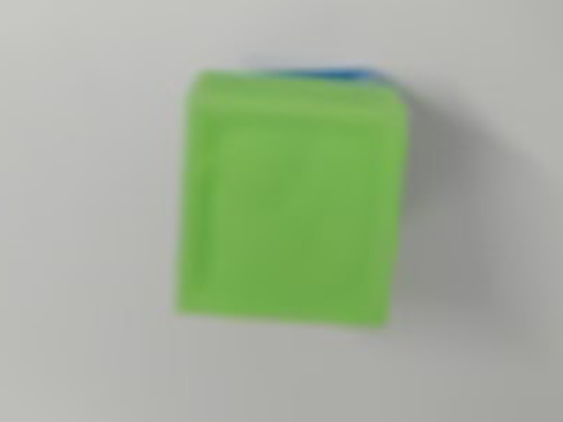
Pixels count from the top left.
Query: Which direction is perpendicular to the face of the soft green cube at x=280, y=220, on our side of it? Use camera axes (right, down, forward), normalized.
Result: (0.03, 0.16, -0.99)
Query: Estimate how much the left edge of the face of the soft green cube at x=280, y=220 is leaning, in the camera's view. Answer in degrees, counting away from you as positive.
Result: -2
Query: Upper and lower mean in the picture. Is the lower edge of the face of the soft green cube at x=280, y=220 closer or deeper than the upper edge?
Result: Deeper.
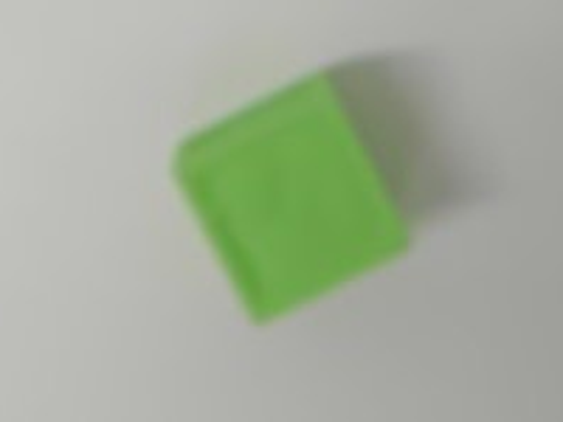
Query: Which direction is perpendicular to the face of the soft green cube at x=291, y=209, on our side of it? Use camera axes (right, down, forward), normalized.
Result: (0.00, 0.13, -0.99)
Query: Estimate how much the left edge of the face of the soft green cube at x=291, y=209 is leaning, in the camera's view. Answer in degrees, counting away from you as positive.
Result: 0
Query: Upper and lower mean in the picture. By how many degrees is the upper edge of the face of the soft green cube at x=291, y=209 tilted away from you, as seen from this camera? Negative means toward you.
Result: -8
